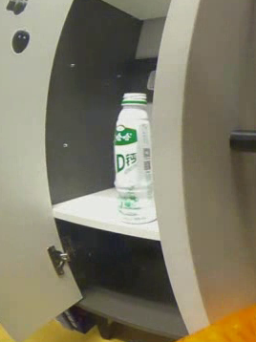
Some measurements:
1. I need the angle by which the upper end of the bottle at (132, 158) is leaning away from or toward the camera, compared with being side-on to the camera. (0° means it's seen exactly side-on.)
Toward by 1°
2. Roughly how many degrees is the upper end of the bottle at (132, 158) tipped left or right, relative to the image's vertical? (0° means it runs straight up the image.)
0°
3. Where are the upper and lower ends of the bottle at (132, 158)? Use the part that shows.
(136, 92) and (137, 223)
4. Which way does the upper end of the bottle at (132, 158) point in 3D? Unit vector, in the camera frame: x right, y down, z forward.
x=-0.02, y=-1.00, z=-0.06
